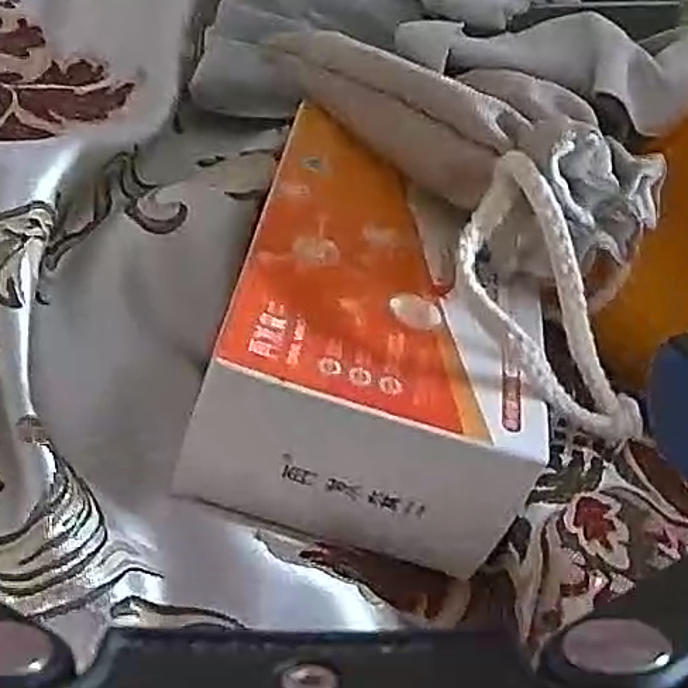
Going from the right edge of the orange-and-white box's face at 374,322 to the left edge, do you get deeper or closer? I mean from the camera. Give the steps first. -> Normal (right, down, forward): x=0.31, y=-0.72, z=-0.62
Result: Closer.
